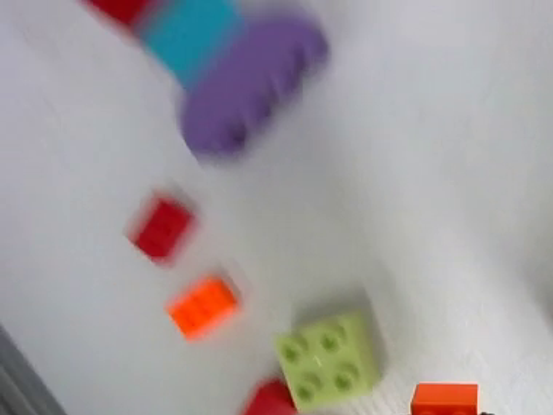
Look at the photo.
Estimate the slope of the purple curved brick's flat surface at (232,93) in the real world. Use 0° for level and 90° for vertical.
14 deg
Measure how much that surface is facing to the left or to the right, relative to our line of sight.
left by 17 deg
